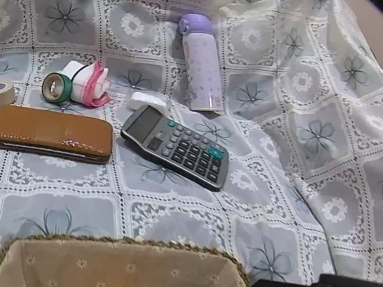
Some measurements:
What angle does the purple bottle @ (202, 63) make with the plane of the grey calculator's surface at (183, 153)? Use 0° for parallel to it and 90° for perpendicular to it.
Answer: 55 degrees
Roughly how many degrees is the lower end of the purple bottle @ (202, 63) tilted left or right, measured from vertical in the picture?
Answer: right by 8 degrees
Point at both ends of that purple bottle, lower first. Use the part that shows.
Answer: (208, 115) and (193, 13)
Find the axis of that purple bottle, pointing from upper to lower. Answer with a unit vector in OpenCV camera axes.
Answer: (0.01, 1.00, 0.09)
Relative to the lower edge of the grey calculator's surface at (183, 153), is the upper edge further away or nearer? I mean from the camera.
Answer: further away
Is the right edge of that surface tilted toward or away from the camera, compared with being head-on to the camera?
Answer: away
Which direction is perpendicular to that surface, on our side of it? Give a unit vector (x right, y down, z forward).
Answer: (0.40, -0.79, -0.47)
